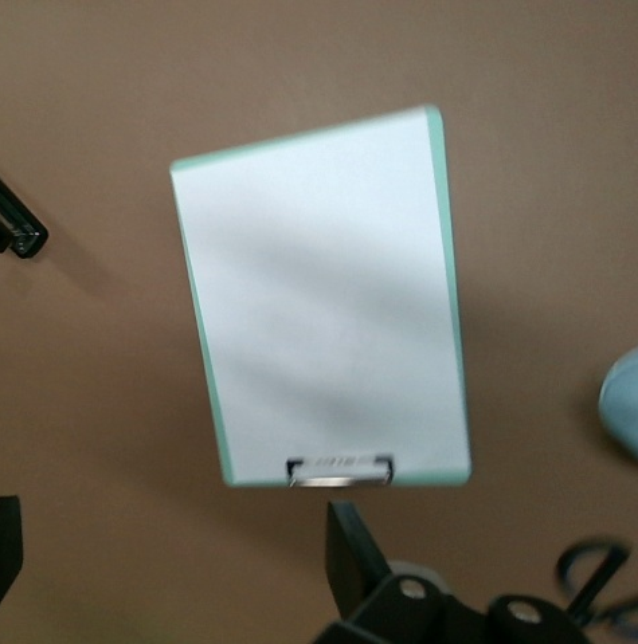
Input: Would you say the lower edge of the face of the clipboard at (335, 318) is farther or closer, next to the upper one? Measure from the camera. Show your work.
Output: Normal (right, down, forward): (-0.09, 0.20, -0.98)
Result: Farther
